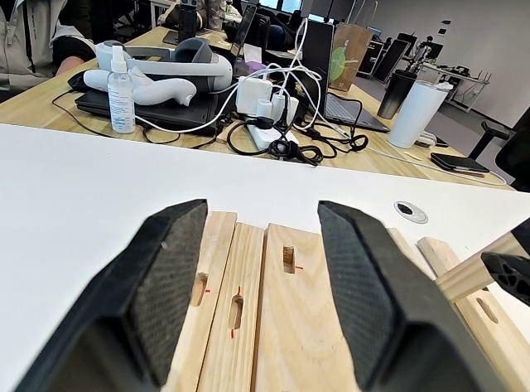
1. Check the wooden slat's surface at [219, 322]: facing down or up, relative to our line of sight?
up
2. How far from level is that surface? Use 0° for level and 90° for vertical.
3 degrees
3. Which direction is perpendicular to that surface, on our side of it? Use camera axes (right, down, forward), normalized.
x=0.18, y=-0.79, z=-0.59
